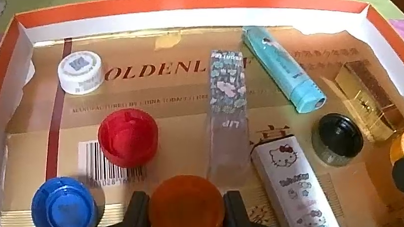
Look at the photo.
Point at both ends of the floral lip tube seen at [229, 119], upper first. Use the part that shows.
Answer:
[228, 50] and [229, 188]
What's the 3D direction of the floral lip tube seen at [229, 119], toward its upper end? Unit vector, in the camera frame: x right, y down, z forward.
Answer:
x=0.04, y=-0.82, z=0.58
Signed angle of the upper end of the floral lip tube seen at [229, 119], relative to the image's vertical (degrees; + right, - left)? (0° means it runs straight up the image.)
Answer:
-1
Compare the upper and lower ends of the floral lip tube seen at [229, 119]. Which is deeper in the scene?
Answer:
upper
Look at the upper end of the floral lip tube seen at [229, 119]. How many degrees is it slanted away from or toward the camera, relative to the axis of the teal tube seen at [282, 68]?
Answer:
2 deg away
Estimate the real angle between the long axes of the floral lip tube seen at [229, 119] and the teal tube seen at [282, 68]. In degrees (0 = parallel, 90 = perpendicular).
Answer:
24 deg
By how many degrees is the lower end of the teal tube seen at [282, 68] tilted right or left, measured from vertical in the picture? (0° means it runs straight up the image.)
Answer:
38 deg right
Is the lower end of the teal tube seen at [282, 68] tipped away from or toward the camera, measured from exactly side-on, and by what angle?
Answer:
36 deg toward
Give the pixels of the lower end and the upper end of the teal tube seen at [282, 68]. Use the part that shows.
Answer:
[315, 112] and [247, 25]
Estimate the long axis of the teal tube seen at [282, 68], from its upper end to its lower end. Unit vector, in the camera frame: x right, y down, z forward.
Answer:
x=0.36, y=0.73, z=-0.58
